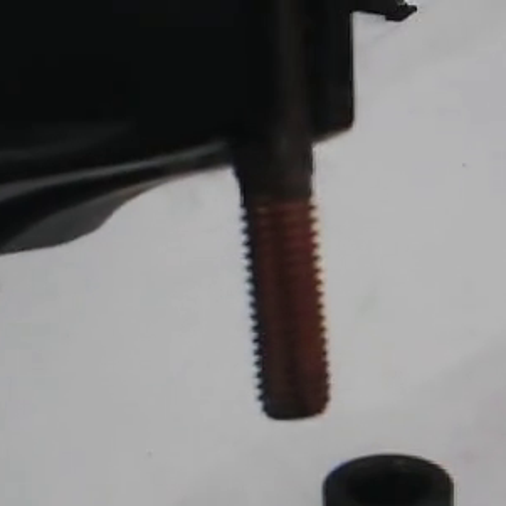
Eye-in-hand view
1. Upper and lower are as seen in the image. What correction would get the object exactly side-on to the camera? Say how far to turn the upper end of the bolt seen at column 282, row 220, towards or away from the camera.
turn it away from the camera by 5°
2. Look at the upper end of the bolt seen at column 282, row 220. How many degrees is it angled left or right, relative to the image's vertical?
left by 2°
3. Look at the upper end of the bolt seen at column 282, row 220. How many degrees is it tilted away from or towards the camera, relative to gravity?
away by 27°
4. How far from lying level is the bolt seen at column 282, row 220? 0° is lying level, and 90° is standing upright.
56°
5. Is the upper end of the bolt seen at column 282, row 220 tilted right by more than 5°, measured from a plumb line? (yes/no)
yes
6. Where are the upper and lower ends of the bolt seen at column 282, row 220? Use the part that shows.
column 275, row 0 and column 287, row 419
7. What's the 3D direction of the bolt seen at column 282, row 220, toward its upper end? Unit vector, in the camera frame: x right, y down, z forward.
x=-0.02, y=-0.99, z=-0.12
